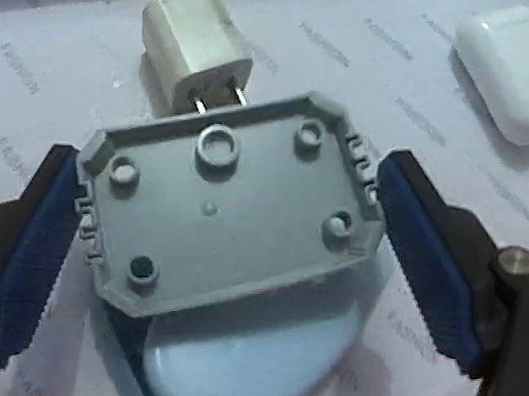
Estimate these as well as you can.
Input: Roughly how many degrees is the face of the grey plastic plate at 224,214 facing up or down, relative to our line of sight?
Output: 8° up
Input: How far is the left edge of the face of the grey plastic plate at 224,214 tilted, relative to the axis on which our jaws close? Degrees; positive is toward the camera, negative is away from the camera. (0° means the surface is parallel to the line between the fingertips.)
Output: 3
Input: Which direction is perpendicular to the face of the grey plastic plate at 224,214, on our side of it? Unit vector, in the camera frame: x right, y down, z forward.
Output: [0.13, -0.17, -0.98]
